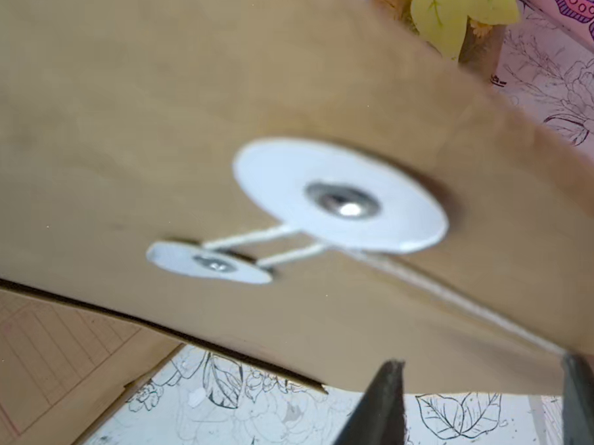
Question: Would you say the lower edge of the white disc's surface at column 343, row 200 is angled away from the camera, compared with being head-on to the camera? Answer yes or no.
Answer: Yes.

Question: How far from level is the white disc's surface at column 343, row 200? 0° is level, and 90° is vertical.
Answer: 86 degrees.

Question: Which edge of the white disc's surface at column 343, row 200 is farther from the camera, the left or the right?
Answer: The left edge.

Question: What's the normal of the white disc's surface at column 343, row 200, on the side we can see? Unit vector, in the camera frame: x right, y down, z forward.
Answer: (-0.35, 0.83, -0.43)

